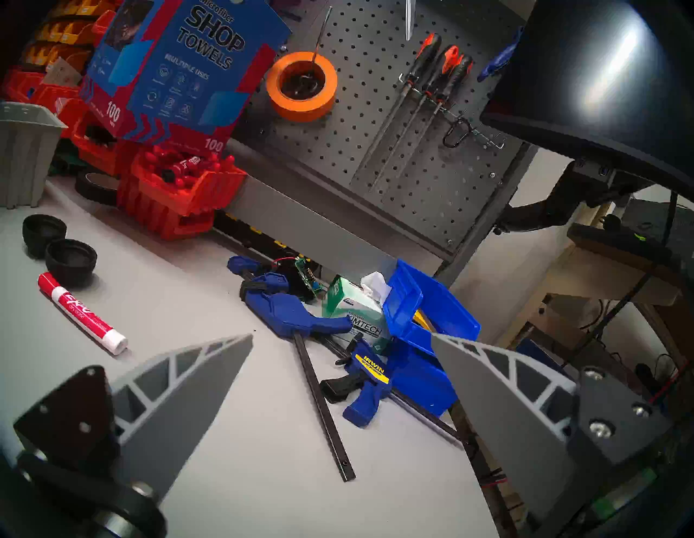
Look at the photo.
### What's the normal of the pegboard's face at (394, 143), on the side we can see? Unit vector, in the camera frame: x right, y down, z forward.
(-0.01, 0.28, -0.96)

